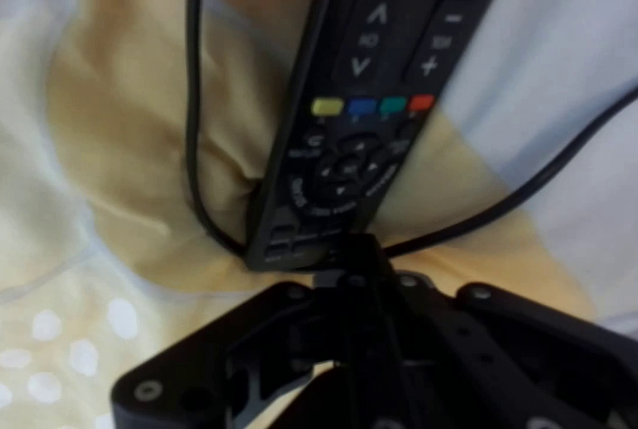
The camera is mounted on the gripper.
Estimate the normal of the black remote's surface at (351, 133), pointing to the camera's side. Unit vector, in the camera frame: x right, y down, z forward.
(0.32, 0.67, -0.67)
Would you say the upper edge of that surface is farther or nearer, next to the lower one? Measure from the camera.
Nearer.
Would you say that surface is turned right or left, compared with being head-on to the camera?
Right.
